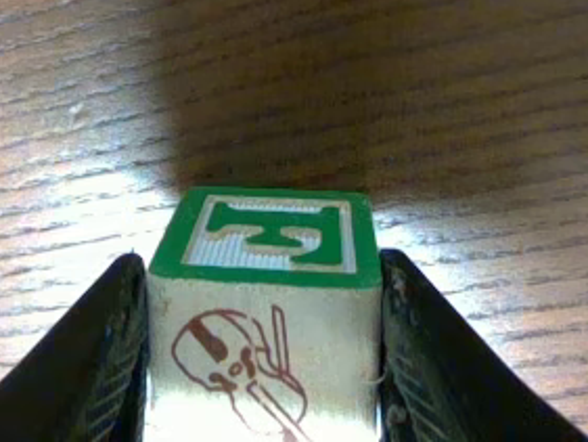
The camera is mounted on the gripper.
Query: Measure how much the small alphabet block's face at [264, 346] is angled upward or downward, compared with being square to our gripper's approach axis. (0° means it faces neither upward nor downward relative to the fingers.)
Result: 20° up.
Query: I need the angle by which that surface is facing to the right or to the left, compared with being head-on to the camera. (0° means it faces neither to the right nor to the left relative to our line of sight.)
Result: 4° left.
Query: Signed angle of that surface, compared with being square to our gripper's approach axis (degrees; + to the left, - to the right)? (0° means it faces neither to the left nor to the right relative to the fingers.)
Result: 5
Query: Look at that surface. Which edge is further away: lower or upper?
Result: Lower.
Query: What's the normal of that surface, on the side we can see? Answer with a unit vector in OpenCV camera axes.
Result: x=-0.02, y=0.30, z=-0.95
